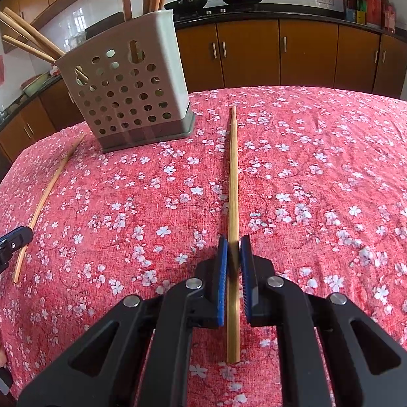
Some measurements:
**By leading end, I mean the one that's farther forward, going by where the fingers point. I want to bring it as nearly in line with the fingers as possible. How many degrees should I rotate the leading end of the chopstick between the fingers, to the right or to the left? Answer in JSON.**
{"turn": "none", "degrees": 0}

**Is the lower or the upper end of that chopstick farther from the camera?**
Upper

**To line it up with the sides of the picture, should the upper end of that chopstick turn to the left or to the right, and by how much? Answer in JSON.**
{"turn": "none", "degrees": 0}

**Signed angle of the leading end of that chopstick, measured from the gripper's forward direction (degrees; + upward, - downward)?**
36

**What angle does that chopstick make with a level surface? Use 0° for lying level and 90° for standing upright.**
1 degree

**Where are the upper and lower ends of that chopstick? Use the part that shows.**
(234, 105) and (233, 363)

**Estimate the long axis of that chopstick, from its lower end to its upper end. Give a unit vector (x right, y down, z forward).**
x=0.09, y=-0.81, z=0.59

